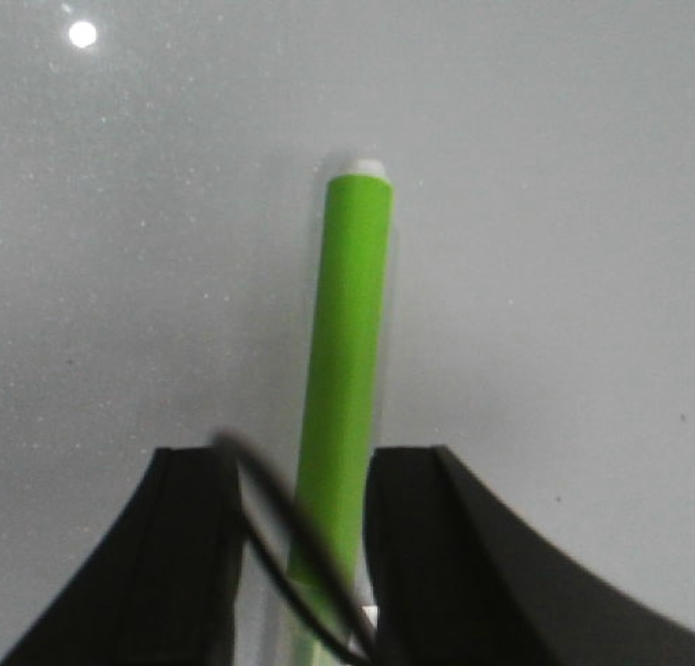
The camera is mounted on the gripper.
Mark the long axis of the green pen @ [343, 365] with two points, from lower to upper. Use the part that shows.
[327, 581] and [358, 159]
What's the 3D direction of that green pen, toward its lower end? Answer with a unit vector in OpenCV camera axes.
[-0.08, 0.99, -0.10]
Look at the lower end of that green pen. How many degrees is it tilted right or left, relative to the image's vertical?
left by 4°
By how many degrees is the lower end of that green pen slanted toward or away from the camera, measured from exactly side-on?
toward by 3°
